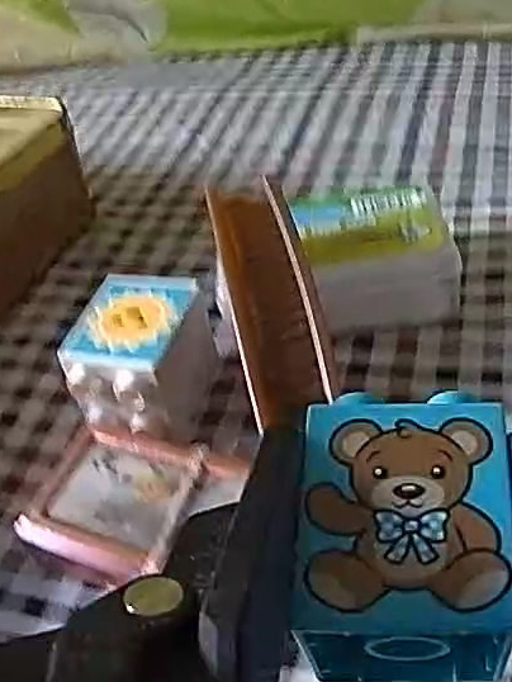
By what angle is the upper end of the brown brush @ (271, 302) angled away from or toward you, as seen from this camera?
32° away from me
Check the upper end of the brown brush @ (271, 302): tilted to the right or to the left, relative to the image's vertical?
to the left
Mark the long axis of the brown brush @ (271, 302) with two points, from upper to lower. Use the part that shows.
(241, 181) and (303, 422)
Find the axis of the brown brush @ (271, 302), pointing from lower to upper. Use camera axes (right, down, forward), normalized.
x=-0.20, y=-0.85, z=0.49
